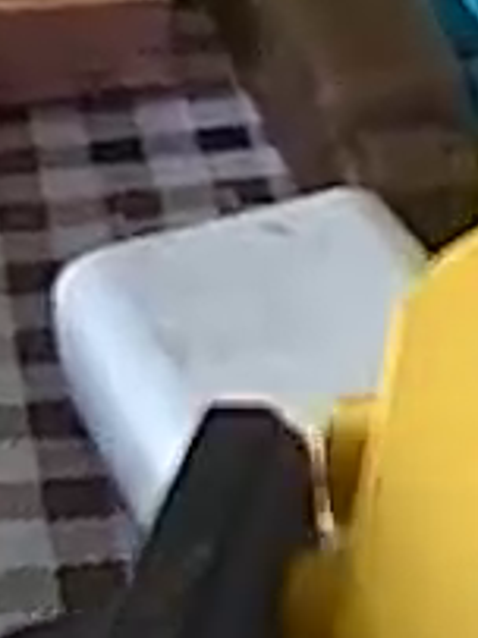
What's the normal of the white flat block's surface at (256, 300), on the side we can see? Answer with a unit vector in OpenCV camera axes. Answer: (-0.05, -0.76, -0.65)
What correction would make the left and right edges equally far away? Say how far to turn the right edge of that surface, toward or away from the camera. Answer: turn it 4° away from the camera
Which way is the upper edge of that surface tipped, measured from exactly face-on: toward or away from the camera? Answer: away from the camera
